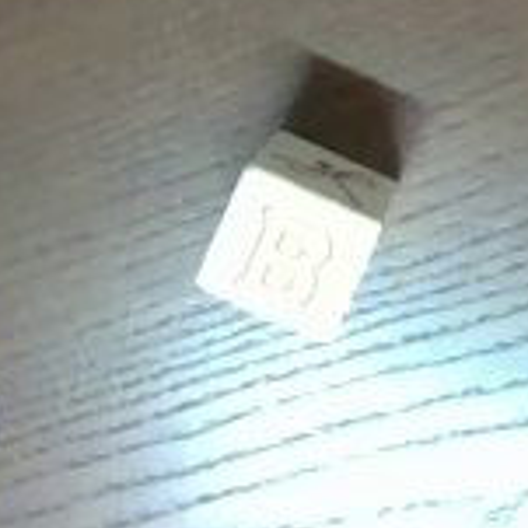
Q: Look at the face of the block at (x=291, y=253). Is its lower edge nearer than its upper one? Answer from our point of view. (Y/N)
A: N
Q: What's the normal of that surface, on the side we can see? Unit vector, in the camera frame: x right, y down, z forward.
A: x=-0.24, y=0.35, z=-0.91
